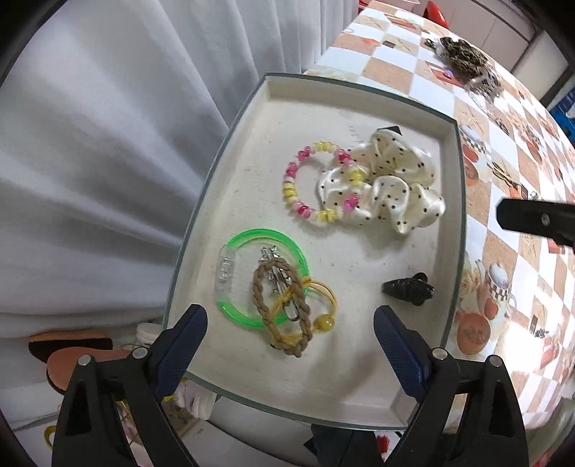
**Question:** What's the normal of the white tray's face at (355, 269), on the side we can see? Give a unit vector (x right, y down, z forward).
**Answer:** x=-0.11, y=-0.23, z=-0.97

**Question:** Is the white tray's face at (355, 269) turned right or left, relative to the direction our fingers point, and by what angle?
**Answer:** Left by 8°.

